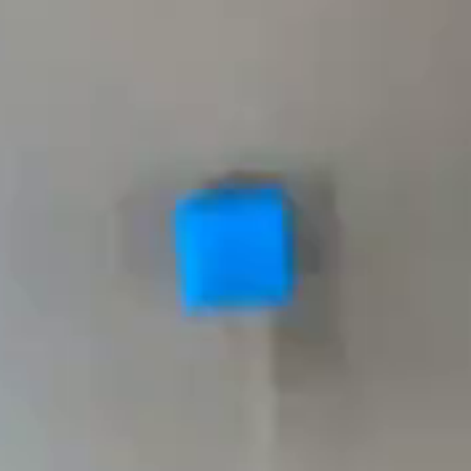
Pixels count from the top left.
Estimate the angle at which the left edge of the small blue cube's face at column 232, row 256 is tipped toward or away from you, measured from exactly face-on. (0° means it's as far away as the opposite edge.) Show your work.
Normal (right, down, forward): (-0.08, 0.15, -0.99)
Result: 5 deg away from me
